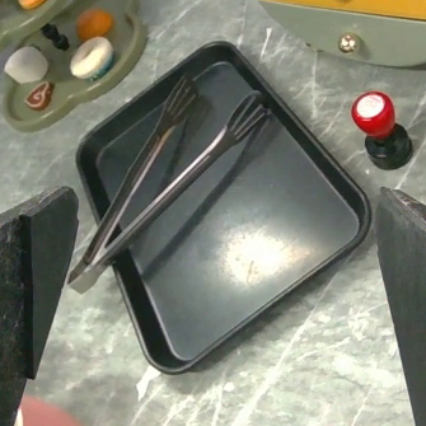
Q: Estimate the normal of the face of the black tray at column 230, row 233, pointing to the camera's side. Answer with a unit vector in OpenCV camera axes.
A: [-0.46, -0.43, -0.77]
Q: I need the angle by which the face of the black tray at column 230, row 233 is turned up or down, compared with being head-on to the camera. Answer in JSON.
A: {"direction": "up", "degrees": 27}
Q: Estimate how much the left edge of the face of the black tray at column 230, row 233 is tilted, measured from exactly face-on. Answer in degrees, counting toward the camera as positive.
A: -28
